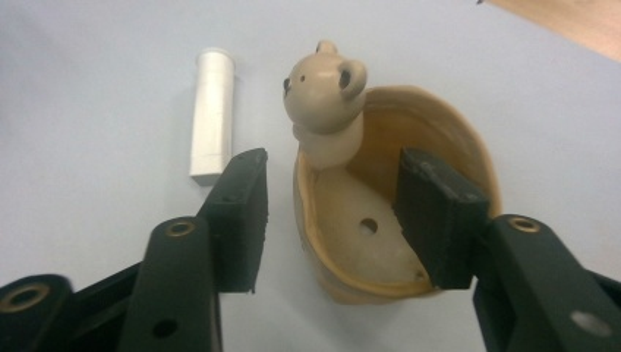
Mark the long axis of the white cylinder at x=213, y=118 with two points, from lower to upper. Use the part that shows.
x=209, y=184 and x=217, y=48
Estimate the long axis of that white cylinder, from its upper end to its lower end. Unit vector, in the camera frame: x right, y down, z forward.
x=0.07, y=0.92, z=-0.39
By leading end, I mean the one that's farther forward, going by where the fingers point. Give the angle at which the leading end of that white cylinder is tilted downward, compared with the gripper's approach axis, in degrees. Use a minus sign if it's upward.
-49
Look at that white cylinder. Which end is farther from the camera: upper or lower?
The upper end.
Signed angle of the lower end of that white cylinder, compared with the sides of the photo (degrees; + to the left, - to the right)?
3
